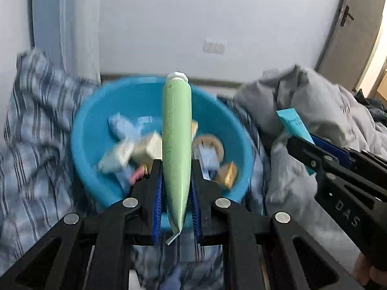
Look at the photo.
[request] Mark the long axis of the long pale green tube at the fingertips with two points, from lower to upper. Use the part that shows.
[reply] [176, 244] and [177, 72]
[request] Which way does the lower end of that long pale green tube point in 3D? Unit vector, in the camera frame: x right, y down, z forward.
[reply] x=0.01, y=0.99, z=-0.14
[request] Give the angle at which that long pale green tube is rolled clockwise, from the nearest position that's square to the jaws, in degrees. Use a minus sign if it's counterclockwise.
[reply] 0
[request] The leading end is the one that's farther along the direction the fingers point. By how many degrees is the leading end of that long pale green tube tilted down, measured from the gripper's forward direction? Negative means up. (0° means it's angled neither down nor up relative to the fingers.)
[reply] -57
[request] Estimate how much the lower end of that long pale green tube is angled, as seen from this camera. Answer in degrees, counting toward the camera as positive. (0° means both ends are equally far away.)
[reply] 5
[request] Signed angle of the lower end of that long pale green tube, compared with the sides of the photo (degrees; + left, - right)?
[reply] 0
